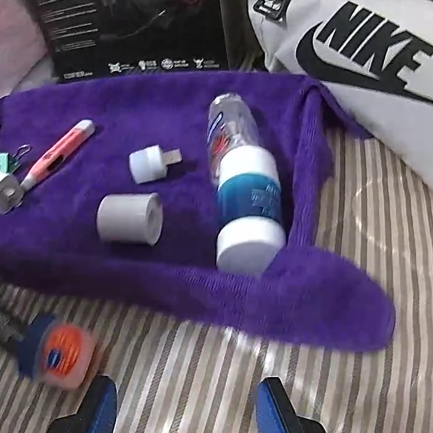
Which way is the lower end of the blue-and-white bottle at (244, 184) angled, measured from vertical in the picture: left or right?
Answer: Right
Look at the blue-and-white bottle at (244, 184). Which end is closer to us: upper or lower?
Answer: The lower end
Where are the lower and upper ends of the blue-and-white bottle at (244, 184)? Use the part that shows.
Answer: (258, 276) and (227, 93)
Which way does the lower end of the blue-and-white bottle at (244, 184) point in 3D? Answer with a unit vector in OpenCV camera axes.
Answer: x=0.06, y=0.72, z=-0.69
